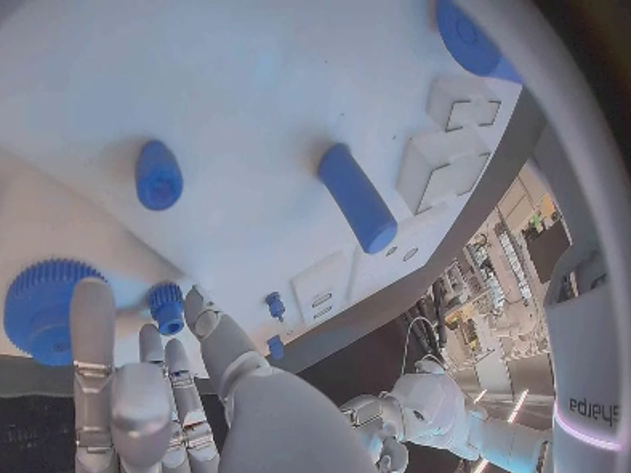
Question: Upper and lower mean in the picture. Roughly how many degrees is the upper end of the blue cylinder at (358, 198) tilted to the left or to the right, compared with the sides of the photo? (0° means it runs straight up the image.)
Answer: 35 degrees to the left

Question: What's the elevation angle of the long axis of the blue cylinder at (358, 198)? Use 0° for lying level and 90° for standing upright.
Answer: 85 degrees

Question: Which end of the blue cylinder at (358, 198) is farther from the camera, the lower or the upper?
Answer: the upper end

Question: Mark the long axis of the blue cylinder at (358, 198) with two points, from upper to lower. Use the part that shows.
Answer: (324, 155) and (387, 244)

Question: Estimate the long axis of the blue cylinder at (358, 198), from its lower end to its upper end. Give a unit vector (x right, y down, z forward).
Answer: (-0.53, -0.74, 0.42)

